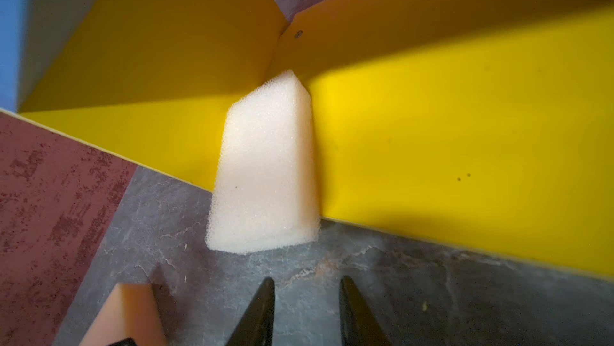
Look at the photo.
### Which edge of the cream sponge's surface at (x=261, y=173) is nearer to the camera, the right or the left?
the right edge

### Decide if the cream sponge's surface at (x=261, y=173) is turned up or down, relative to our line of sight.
up

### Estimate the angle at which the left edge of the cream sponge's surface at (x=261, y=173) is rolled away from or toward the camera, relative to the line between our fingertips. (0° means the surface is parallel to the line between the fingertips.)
31 degrees away from the camera

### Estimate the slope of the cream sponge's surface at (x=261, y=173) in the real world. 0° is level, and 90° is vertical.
4 degrees

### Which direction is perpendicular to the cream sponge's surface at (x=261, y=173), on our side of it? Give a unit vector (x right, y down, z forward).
[-0.49, -0.35, -0.80]

